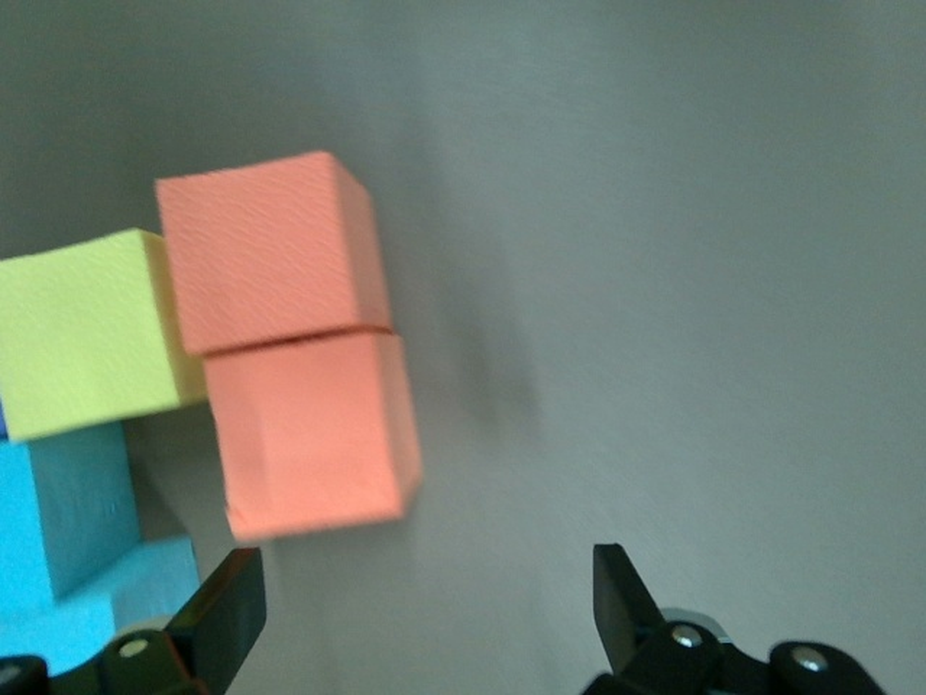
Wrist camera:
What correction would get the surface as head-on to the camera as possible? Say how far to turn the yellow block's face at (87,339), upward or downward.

0 deg

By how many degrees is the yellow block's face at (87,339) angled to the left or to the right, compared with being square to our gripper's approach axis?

2 deg to the left

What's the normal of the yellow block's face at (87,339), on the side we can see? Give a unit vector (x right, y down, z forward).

x=-0.04, y=0.01, z=-1.00

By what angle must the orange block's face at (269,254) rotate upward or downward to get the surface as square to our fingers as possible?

turn it 7 deg downward

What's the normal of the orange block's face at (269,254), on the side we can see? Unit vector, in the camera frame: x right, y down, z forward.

x=-0.04, y=0.00, z=-1.00

